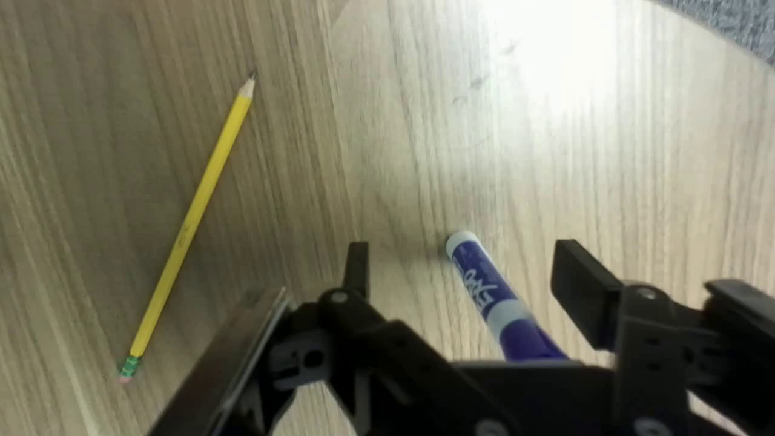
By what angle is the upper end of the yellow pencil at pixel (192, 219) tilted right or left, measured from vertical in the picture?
23 degrees right
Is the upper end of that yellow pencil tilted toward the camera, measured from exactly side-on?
yes
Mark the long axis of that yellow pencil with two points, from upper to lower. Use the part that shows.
(254, 72) and (123, 383)
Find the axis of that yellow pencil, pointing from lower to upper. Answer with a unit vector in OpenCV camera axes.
[0.47, -0.85, -0.24]
